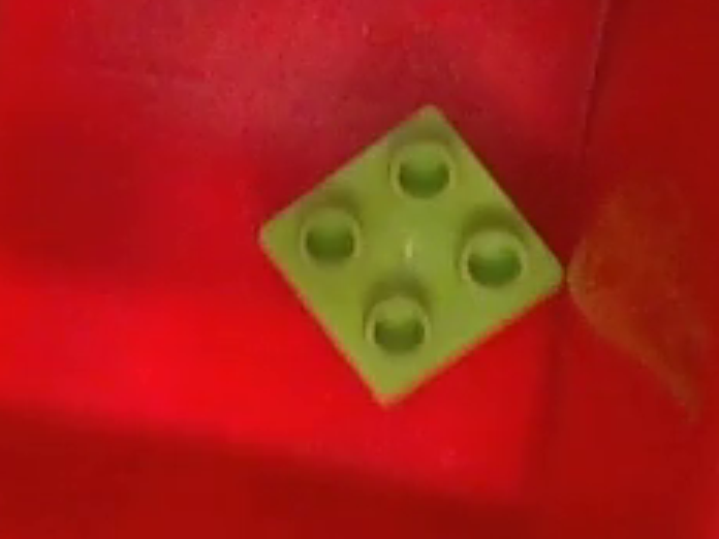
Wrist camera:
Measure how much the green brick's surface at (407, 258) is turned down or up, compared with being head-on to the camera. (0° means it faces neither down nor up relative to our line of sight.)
1° down
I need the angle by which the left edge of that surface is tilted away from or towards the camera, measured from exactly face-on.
3° towards the camera
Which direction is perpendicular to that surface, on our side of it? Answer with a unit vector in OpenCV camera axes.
x=0.01, y=0.02, z=-1.00
